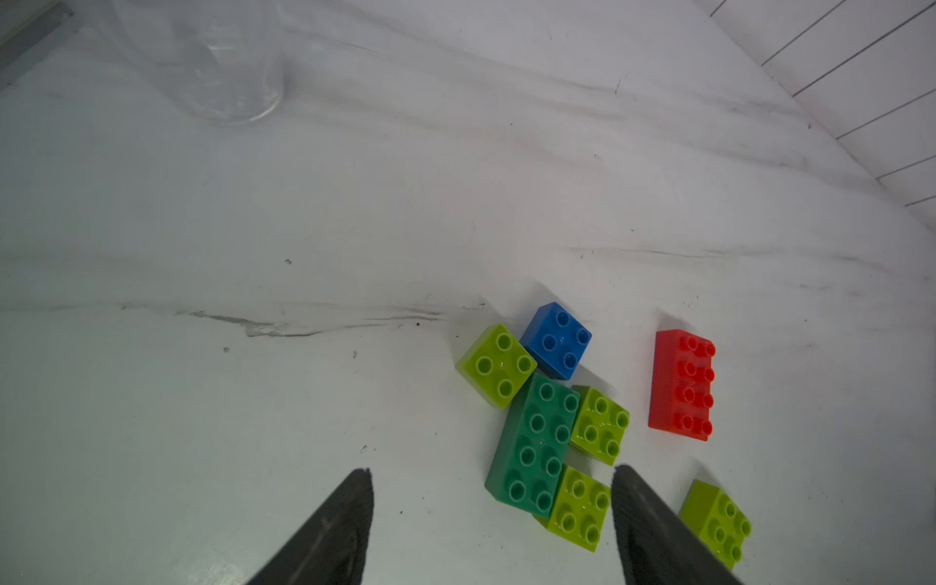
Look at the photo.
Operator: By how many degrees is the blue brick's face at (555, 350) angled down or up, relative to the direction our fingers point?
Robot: Up by 35°.
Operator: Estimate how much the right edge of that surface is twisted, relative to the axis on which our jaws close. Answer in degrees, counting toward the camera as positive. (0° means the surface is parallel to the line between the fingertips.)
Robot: -22
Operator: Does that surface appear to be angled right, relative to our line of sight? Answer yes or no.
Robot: Yes.
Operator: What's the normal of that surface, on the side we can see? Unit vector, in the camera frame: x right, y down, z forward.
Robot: x=0.33, y=-0.13, z=-0.93
